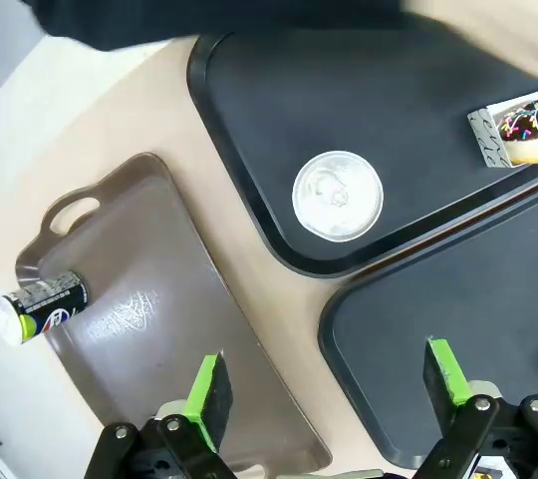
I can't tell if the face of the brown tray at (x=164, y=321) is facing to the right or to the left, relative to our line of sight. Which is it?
to the left

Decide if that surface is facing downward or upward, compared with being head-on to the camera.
downward

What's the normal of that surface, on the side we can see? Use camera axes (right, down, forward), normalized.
[-0.22, 0.20, -0.95]

